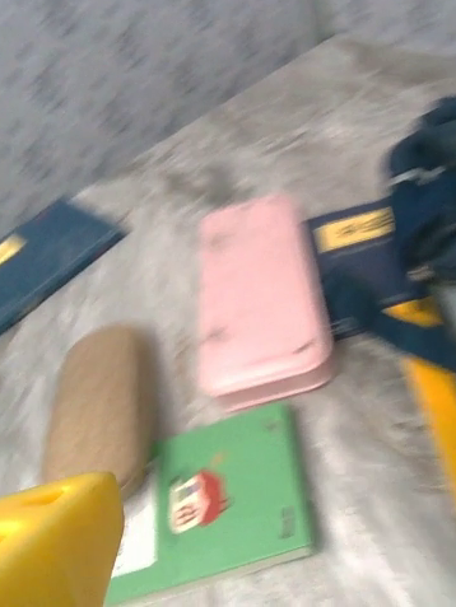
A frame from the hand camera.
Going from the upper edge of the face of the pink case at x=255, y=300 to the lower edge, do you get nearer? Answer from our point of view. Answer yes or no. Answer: Yes
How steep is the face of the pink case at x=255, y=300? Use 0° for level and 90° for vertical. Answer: 0 deg
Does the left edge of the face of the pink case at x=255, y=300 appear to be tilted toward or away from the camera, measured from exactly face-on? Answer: Away
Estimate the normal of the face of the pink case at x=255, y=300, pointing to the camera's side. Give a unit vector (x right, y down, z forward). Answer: [-0.33, -0.65, -0.68]
